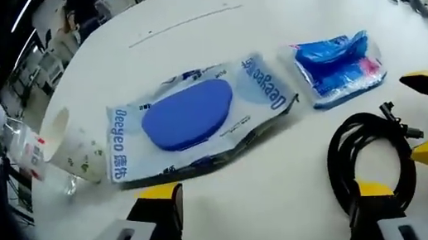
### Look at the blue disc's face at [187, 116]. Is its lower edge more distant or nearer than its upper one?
Nearer

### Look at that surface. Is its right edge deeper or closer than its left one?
Closer

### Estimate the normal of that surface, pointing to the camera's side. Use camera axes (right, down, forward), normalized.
[-0.28, -0.54, -0.79]

